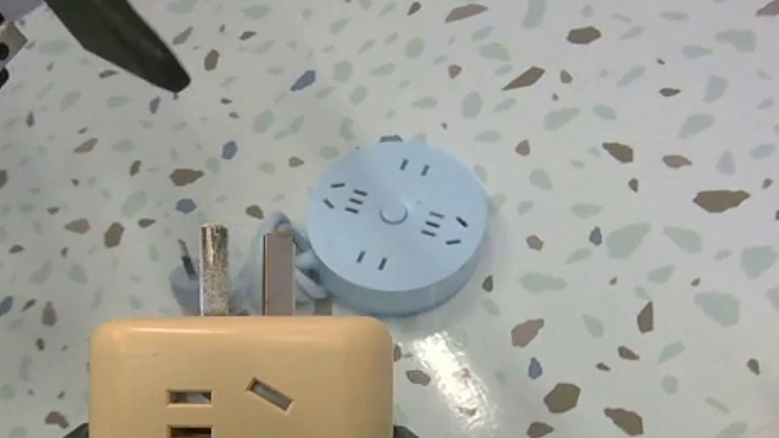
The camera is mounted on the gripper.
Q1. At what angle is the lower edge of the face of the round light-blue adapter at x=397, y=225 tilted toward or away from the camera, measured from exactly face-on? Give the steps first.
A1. Normal (right, down, forward): [0.01, -0.55, -0.83]
Result: Toward the camera by 33 degrees.

